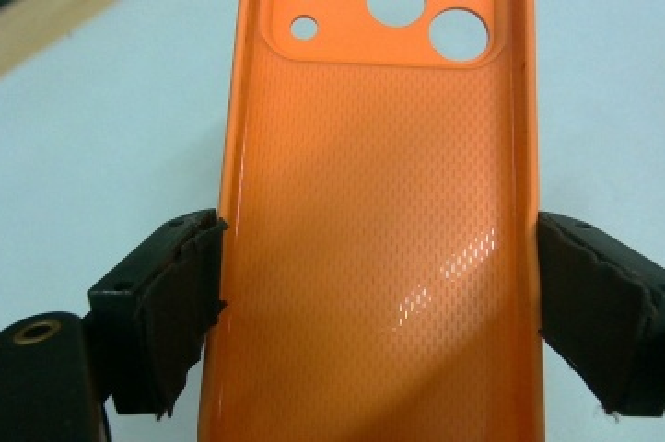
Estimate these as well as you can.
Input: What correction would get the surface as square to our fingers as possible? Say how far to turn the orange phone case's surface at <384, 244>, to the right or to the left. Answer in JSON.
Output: {"turn": "right", "degrees": 3}
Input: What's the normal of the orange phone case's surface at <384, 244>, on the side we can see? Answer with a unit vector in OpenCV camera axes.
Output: (-0.05, -0.15, -0.99)
